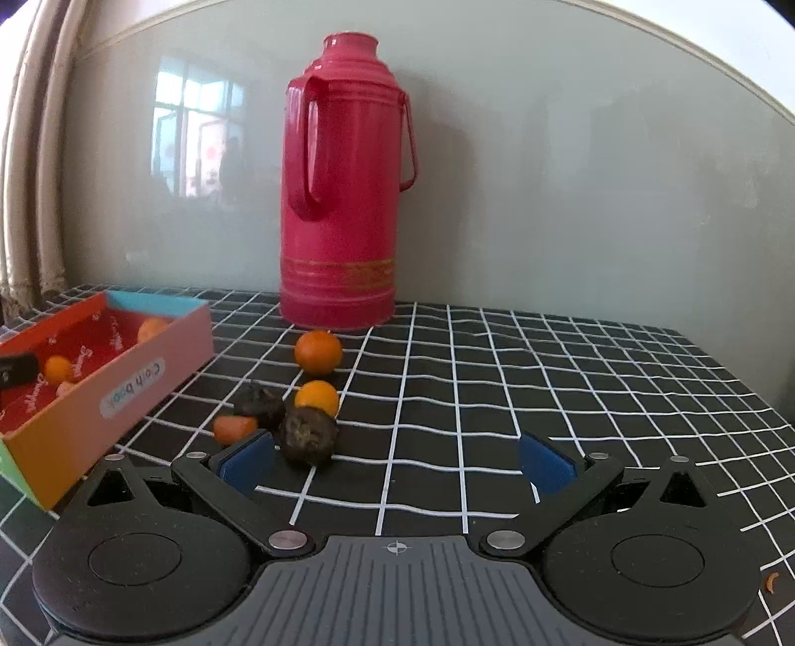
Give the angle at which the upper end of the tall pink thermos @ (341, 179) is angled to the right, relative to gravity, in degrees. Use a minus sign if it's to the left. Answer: 2
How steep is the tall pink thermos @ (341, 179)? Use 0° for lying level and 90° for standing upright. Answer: 88°
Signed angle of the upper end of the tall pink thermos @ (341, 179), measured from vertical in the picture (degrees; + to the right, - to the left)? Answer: 5
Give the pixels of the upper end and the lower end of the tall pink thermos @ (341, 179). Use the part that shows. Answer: (358, 32) and (332, 330)
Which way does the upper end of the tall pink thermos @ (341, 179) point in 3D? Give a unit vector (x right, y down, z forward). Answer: (0.11, -0.92, -0.37)
